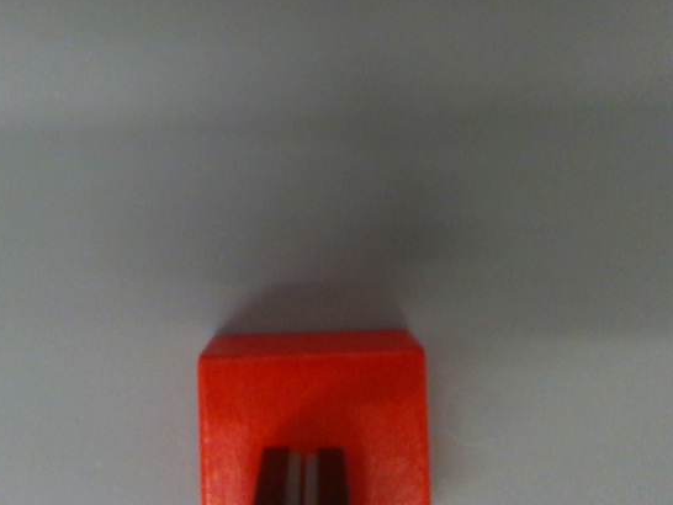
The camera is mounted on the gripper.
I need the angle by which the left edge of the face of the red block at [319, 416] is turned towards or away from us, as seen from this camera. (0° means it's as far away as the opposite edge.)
towards by 2 degrees

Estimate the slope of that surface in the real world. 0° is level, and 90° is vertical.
2 degrees

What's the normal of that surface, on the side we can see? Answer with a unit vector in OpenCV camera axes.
(0.06, 0.06, -1.00)

